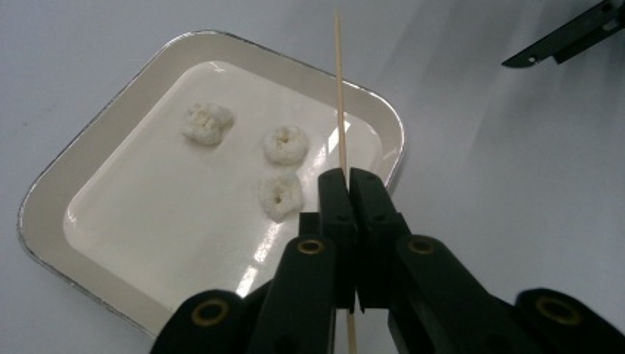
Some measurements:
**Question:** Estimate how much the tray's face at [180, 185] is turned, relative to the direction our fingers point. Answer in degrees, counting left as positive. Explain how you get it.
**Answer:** Normal (right, down, forward): [0.00, -0.40, -0.92]
Fingers: [0.00, -0.30, 0.95]
Result: 0

